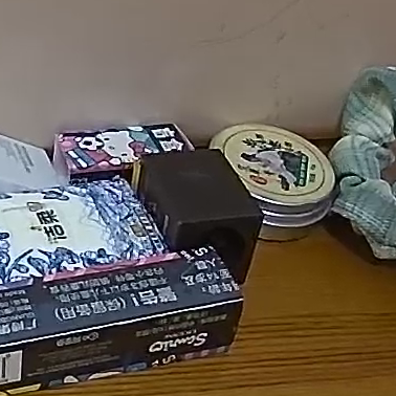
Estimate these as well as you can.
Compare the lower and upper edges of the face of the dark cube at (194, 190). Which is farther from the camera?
upper
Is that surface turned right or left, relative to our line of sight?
right
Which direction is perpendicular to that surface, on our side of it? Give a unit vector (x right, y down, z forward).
[0.16, -0.79, -0.59]
